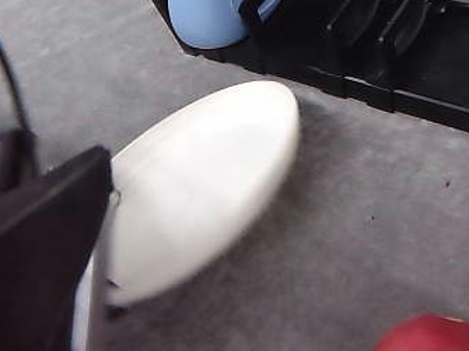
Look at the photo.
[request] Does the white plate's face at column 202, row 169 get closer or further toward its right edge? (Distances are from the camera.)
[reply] closer
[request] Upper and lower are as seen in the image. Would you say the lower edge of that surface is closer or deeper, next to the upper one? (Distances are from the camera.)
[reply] closer
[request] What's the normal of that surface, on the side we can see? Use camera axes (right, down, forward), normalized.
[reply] (-0.31, -0.64, -0.70)
